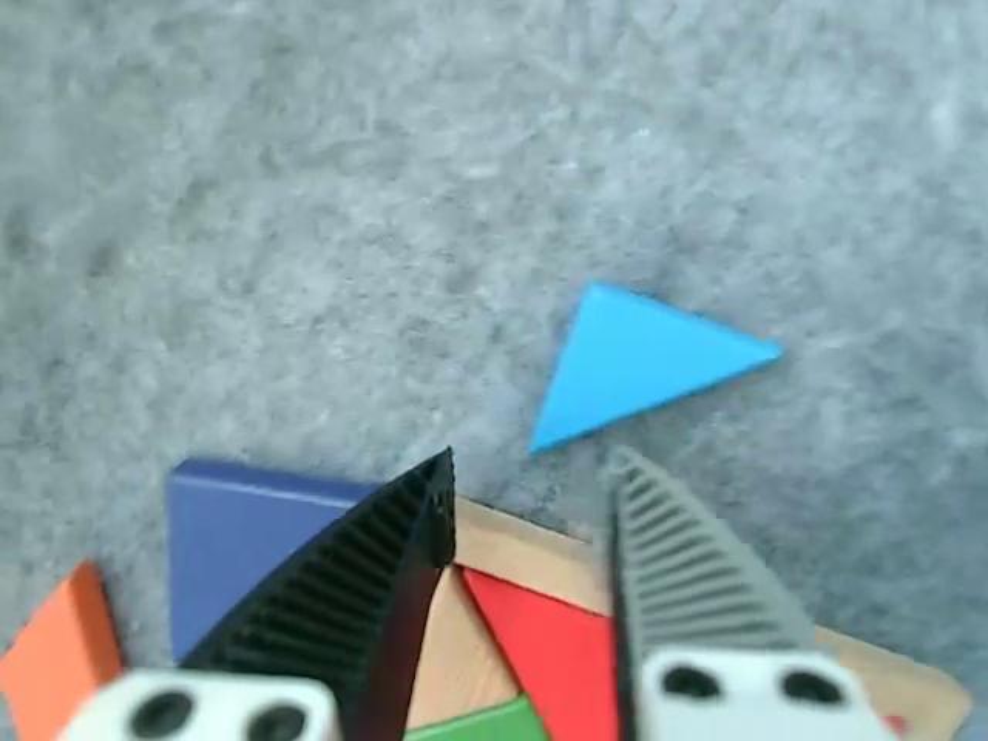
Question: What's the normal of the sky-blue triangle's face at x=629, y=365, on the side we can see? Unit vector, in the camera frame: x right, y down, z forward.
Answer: x=-0.22, y=0.27, z=-0.94

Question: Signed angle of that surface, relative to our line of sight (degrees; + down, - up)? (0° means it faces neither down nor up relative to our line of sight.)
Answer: 15

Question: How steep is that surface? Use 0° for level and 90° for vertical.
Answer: 8°

